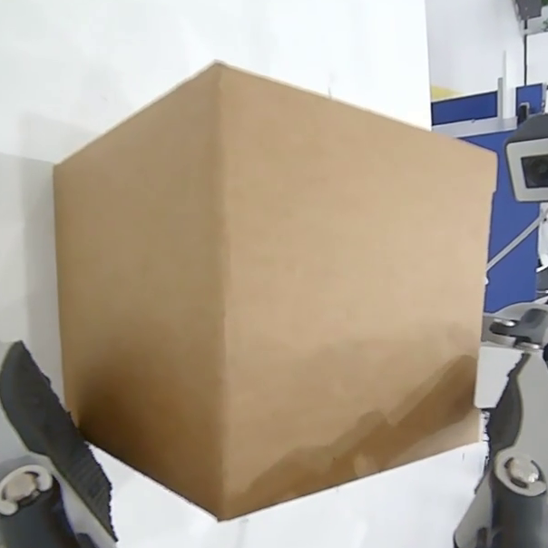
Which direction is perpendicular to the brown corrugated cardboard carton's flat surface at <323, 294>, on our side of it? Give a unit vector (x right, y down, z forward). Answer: (0.54, 0.04, -0.84)
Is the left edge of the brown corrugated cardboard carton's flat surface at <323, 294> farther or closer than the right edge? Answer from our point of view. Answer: Closer.
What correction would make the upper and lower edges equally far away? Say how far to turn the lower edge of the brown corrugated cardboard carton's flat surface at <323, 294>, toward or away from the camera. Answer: Turn it 6° toward the camera.
